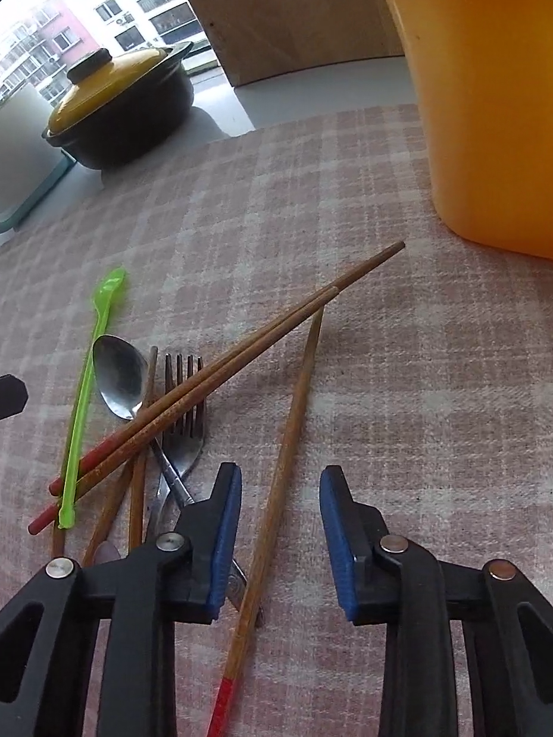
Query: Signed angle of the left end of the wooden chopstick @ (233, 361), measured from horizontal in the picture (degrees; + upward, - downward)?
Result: -36
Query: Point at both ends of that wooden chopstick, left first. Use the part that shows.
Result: (69, 487) and (402, 241)
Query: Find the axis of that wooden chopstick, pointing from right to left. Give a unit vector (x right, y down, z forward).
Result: (-0.81, 0.59, 0.02)
